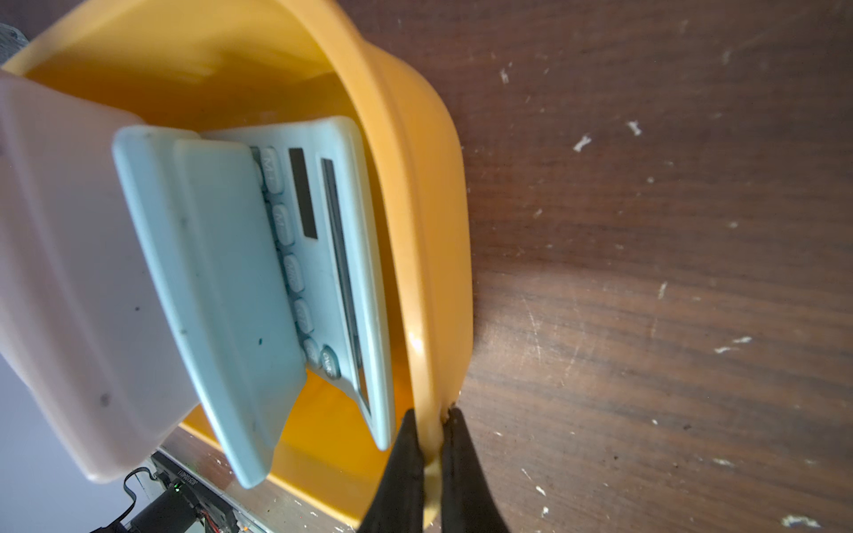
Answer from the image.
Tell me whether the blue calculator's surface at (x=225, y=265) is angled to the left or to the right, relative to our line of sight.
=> To the right.
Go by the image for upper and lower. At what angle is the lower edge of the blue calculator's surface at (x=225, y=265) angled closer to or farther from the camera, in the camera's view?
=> 4 deg closer to the camera.
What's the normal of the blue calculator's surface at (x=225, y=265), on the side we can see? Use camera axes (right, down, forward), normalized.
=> [1.00, -0.04, -0.08]
